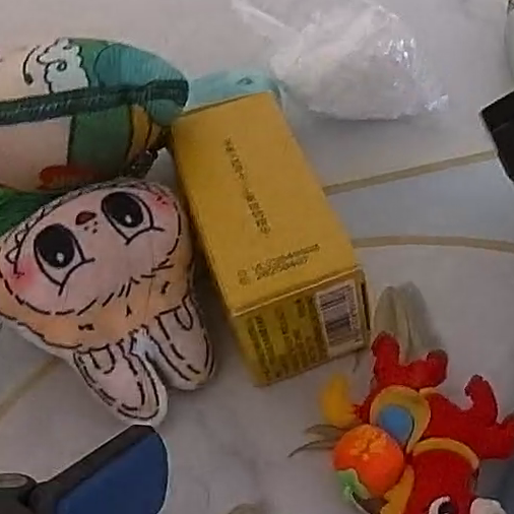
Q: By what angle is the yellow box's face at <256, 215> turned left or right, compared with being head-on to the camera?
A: Left by 12 degrees
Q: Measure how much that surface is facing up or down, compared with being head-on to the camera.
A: Up by 44 degrees
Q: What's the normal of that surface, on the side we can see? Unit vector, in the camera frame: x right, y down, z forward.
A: x=-0.16, y=-0.65, z=-0.74
